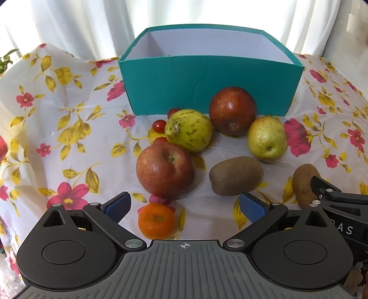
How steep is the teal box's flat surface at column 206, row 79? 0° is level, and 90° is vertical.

90 degrees

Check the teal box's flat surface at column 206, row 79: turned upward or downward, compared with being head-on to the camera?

down

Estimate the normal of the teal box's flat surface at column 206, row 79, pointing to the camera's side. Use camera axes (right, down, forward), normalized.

x=-0.02, y=0.82, z=-0.57

